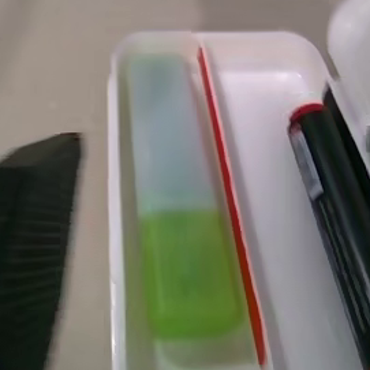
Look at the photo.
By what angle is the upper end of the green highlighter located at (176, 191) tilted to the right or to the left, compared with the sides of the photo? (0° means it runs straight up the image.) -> 7° to the left
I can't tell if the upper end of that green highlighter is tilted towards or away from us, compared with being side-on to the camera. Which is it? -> Away from us
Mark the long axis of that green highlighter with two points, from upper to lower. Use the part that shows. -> (158, 51) and (195, 340)
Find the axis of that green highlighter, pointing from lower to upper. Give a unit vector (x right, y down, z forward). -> (-0.12, -0.82, 0.56)
